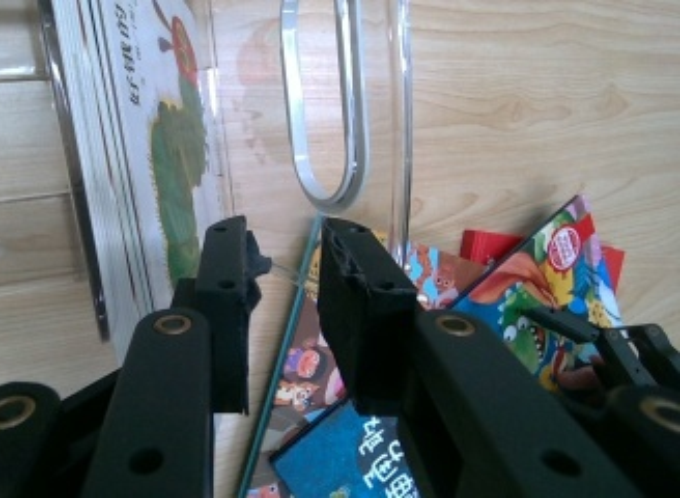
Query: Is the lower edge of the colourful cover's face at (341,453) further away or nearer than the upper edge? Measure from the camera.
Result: Further away
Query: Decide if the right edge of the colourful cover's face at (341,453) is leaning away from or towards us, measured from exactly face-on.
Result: Away from us
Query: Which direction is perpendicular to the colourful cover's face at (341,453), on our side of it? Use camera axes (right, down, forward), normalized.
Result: [0.54, 0.15, -0.83]
